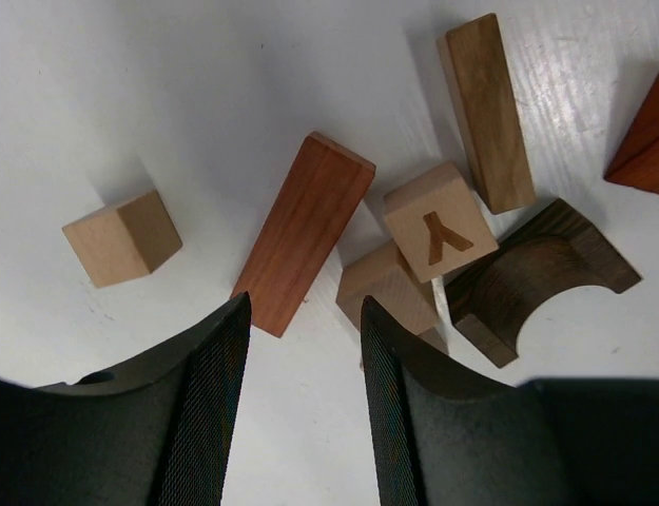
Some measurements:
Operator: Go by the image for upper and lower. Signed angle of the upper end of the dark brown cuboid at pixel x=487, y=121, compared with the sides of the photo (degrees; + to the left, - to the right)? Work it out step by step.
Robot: Ends: upper x=463, y=24; lower x=509, y=211
Result: 14
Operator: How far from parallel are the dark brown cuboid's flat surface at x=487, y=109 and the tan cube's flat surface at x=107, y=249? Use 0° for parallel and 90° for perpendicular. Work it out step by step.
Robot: Normal (right, down, forward): x=-0.16, y=0.45, z=-0.88
Other normal: x=-0.13, y=0.41, z=-0.90
Result: 3 degrees.
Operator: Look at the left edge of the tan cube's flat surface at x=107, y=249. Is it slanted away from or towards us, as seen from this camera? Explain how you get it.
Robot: Normal (right, down, forward): x=-0.13, y=0.41, z=-0.90
Result: Away.
